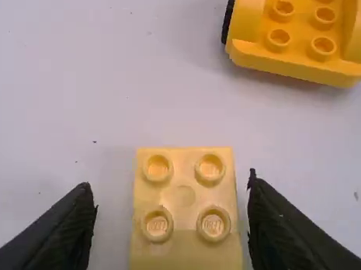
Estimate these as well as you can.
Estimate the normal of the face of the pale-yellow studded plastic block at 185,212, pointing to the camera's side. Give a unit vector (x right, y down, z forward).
[-0.07, -0.35, -0.93]
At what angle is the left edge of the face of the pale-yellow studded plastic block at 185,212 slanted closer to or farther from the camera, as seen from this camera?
Farther by 3 degrees.
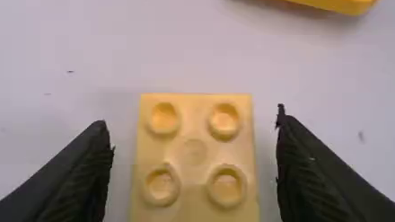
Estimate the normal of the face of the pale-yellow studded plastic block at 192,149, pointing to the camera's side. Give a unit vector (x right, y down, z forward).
[-0.03, -0.32, -0.95]
